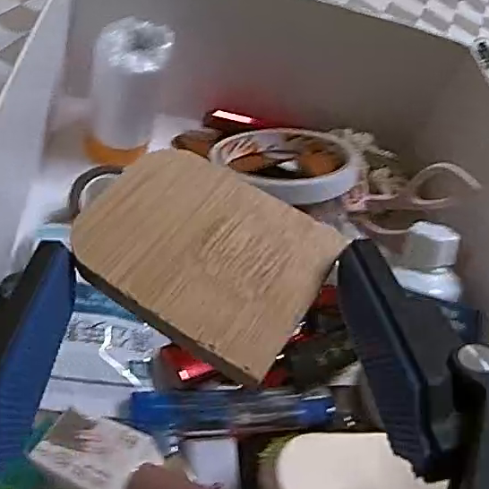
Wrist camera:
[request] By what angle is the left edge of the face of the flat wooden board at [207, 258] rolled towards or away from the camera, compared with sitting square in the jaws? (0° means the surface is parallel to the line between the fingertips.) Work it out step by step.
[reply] Normal (right, down, forward): x=0.07, y=-0.42, z=-0.90
Line between the fingertips: x=1.00, y=-0.01, z=0.09
Result: away by 1°
